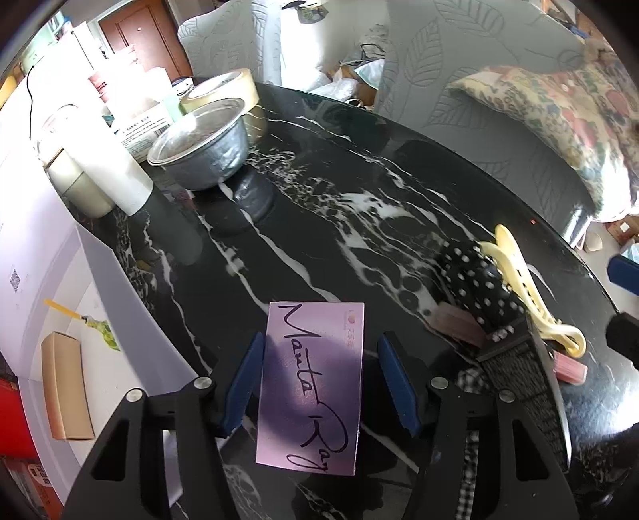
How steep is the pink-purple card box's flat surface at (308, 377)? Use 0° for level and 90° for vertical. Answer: 1 deg
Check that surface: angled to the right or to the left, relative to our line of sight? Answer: Left
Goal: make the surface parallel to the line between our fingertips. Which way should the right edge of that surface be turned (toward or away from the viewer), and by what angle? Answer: Turn it away from the viewer by 9 deg
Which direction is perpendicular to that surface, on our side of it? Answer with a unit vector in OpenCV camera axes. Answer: (-0.14, -0.45, -0.88)
